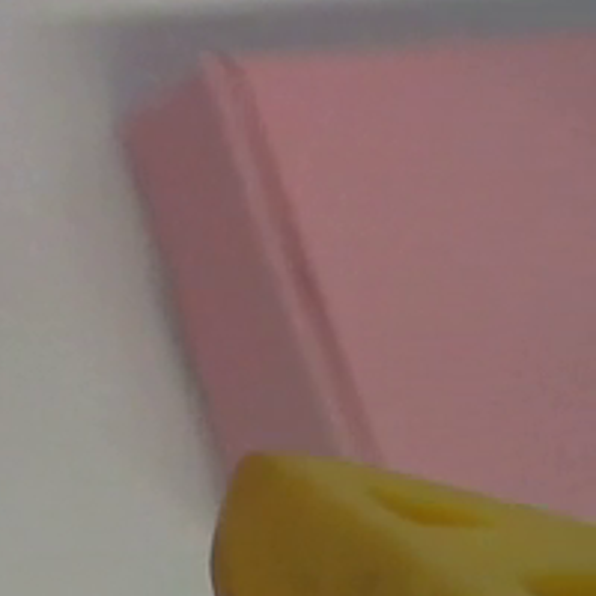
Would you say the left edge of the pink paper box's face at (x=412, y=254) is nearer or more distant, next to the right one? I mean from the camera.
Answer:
Nearer.
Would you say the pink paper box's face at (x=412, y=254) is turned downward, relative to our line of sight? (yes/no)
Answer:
No.
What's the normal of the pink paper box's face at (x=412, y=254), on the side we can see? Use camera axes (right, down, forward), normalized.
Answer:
[0.58, -0.22, -0.79]
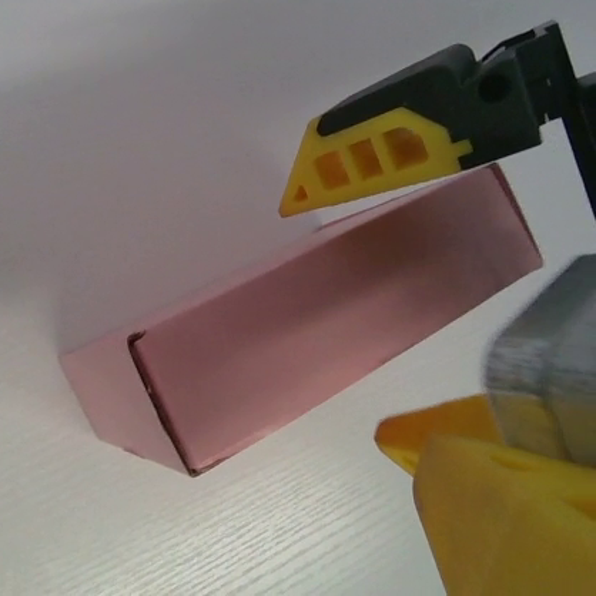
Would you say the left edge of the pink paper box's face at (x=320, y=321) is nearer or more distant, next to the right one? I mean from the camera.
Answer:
Nearer.
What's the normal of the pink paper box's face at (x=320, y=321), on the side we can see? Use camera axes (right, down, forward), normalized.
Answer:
[0.54, -0.14, -0.83]
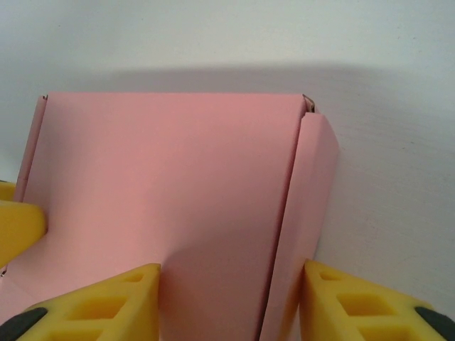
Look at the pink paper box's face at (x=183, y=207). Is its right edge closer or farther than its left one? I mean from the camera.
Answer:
Closer.
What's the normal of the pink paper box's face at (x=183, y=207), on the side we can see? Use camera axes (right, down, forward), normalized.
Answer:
[-0.48, -0.13, -0.87]
